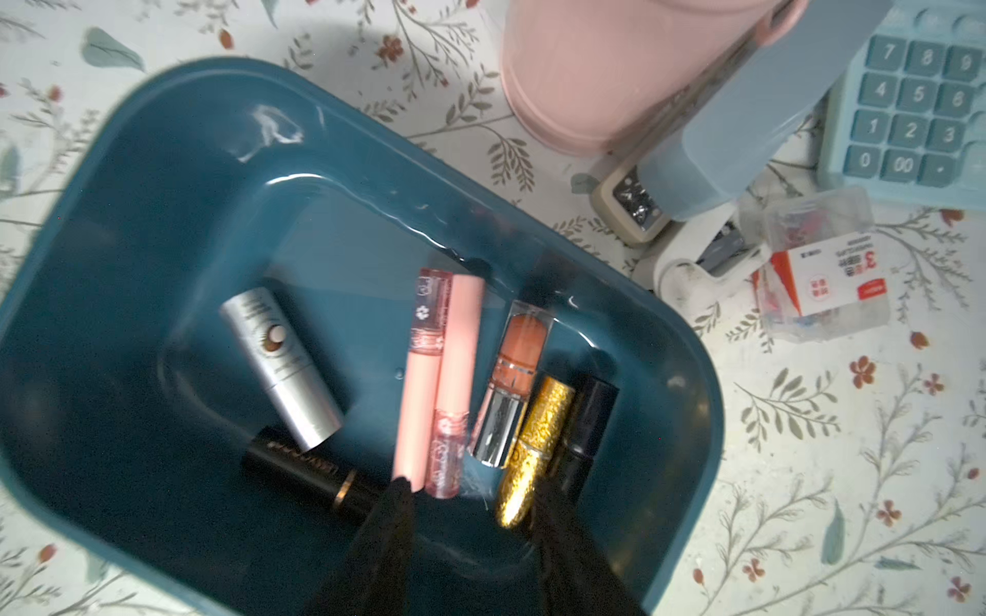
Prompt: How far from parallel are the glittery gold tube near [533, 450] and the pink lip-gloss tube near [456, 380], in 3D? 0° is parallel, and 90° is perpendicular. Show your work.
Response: Ends: upper [561, 382]; lower [501, 526]
Axis, lower to upper (right, down, forward): x=0.41, y=-0.91, z=0.01
Other ends: upper [470, 275]; lower [439, 498]
Other axis, lower to upper: x=0.15, y=-0.99, z=-0.01
Result: 16 degrees.

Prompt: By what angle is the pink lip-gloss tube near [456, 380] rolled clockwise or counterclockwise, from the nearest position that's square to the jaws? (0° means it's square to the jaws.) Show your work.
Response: Ends: upper [470, 275]; lower [439, 498]
Axis, lower to upper (right, down, forward): x=0.15, y=-0.99, z=-0.01
Fingers: x=-0.03, y=-0.46, z=0.89
Result: CW by 9 degrees.

